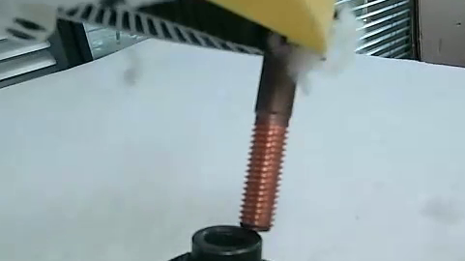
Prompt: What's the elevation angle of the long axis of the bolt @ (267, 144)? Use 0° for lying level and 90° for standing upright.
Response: 61°

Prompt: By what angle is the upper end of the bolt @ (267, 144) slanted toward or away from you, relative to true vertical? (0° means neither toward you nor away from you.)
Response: 26° away

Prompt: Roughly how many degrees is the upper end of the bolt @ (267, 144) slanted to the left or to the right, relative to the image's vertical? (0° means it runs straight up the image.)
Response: 9° right

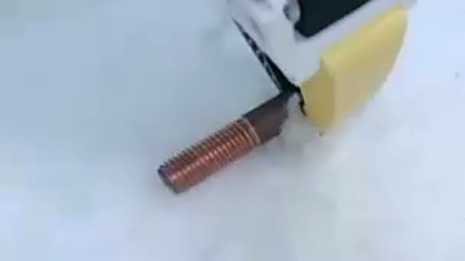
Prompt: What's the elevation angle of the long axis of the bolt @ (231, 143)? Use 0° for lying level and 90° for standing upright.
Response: 10°

